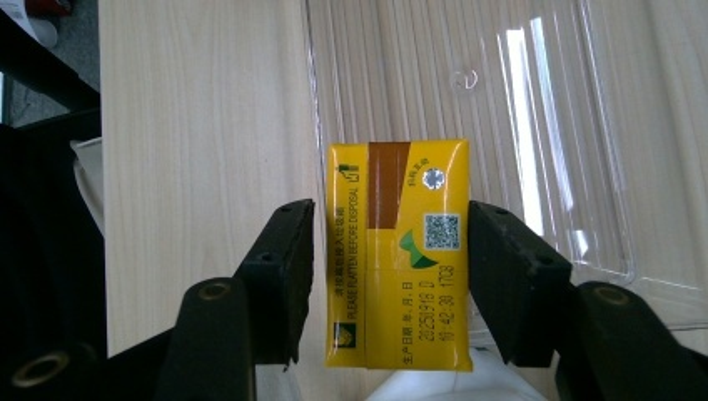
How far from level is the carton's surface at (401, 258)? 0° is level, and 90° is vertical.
0°
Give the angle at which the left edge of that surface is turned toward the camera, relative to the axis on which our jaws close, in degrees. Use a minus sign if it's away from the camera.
-7
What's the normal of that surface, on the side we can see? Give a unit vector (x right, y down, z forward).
[-0.11, -0.10, -0.99]
